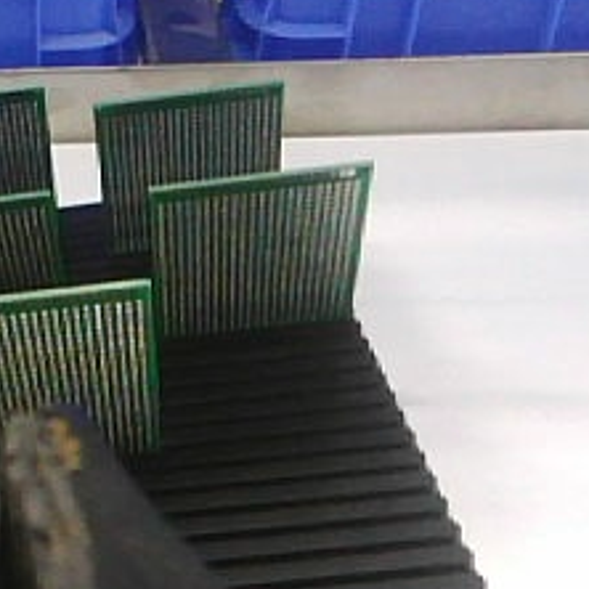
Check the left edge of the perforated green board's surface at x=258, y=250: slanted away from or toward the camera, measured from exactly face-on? toward
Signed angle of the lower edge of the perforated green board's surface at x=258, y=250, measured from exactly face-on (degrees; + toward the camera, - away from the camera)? -53
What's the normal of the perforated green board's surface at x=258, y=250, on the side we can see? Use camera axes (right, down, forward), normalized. x=0.21, y=0.80, z=-0.56
